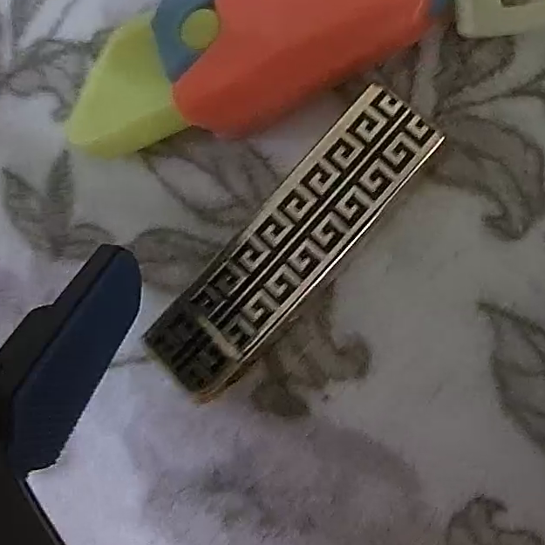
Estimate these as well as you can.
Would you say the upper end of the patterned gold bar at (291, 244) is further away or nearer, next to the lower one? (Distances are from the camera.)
nearer
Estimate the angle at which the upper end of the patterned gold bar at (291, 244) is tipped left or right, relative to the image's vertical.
39 degrees right
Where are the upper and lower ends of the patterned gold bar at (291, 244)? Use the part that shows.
(403, 101) and (177, 383)
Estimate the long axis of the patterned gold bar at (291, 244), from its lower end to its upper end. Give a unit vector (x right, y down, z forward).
[0.61, -0.77, -0.20]
